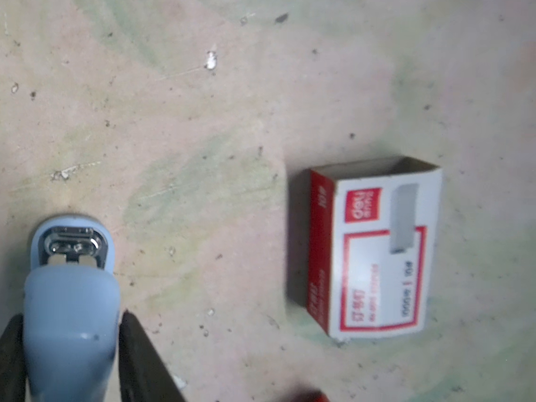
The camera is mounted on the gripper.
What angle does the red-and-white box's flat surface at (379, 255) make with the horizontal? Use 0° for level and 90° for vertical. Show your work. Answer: Normal (right, down, forward): x=0.47, y=0.34, z=-0.81
Up: x=0.48, y=0.37, z=-0.80
Result: 2°
